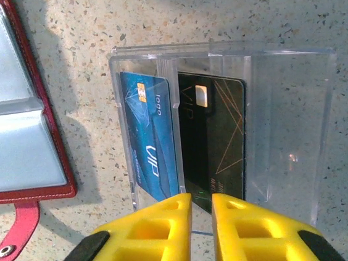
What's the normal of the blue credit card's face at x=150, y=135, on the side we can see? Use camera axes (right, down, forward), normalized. (-0.80, 0.29, -0.53)
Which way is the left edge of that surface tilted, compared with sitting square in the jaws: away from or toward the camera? Away from the camera
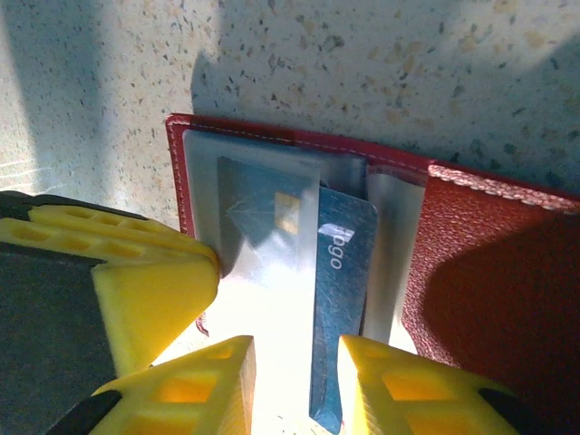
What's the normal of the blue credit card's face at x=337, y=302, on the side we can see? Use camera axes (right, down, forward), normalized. (-0.53, 0.39, -0.75)
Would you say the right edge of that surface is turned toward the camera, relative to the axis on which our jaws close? Yes
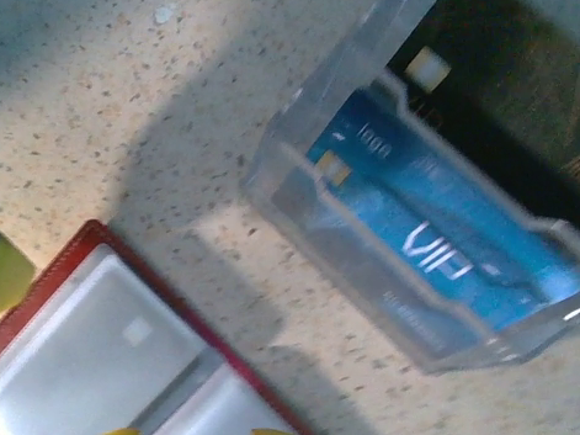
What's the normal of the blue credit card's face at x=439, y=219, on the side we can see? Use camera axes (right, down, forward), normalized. (-0.48, 0.39, -0.78)
